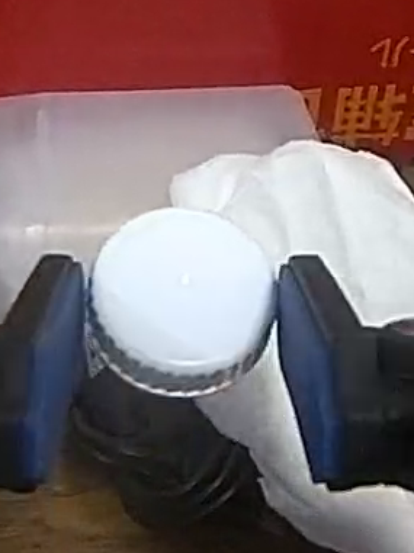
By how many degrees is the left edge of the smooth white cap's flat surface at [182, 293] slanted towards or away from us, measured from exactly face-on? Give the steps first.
Normal (right, down, forward): [0.02, -0.46, -0.89]
Result: 0 degrees
